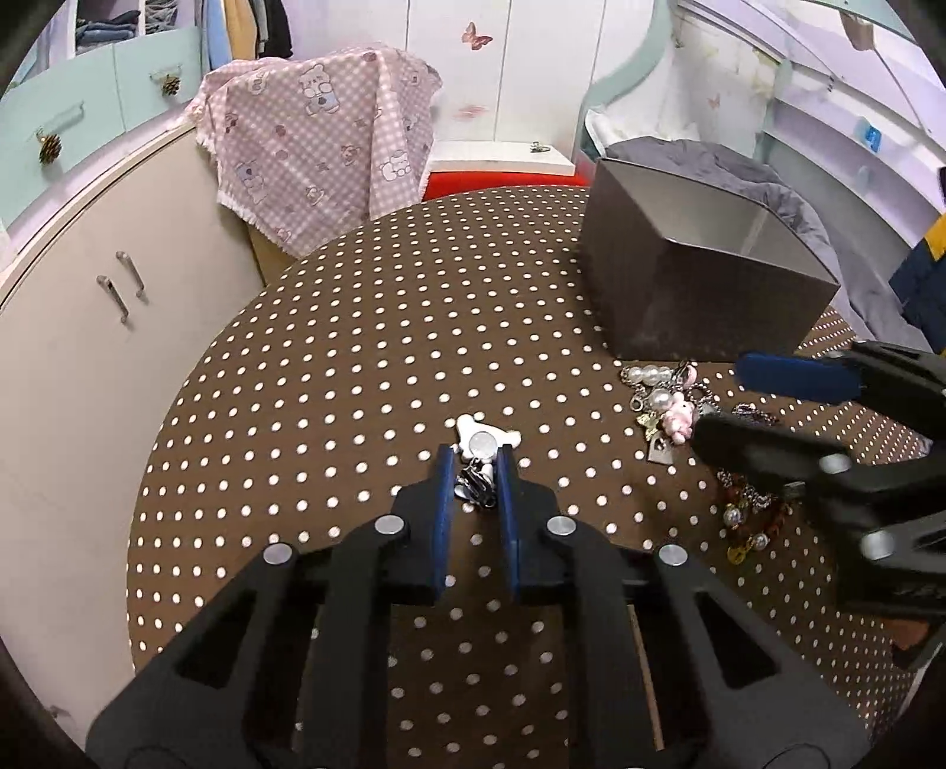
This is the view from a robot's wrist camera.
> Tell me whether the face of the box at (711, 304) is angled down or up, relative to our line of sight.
Down.
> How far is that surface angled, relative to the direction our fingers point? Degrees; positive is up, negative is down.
-36
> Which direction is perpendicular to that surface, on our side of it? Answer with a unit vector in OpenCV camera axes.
x=0.01, y=0.81, z=-0.59
